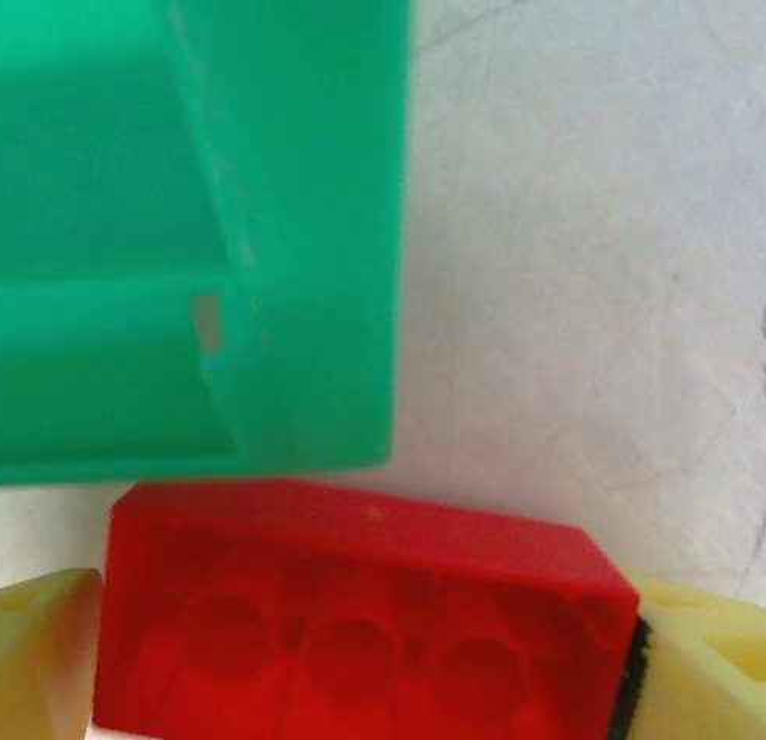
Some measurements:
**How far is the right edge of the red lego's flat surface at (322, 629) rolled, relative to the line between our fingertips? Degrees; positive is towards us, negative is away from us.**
3

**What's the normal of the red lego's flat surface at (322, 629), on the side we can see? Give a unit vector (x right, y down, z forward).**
(0.03, 0.06, -1.00)

